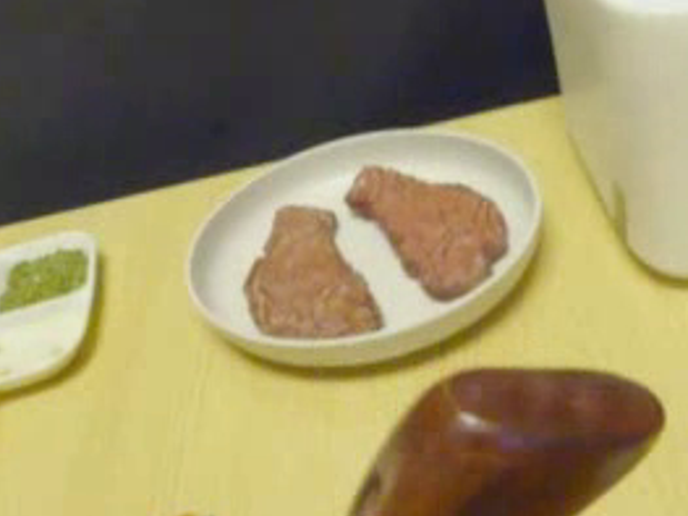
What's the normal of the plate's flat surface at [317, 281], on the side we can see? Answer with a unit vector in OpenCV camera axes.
[-0.30, -0.72, -0.63]
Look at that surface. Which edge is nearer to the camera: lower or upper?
The lower edge
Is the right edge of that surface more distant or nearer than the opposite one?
Nearer
